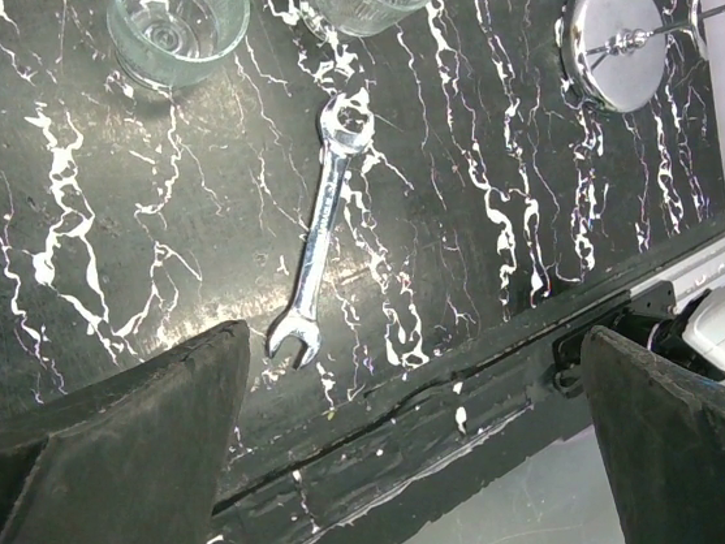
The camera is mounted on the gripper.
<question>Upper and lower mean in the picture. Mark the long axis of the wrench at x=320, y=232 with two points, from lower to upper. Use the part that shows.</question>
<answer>x=290, y=366 and x=351, y=96</answer>
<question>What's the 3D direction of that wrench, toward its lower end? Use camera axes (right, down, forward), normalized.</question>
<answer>(-0.22, 0.98, 0.02)</answer>
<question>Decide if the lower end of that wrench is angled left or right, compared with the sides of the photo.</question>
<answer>left</answer>
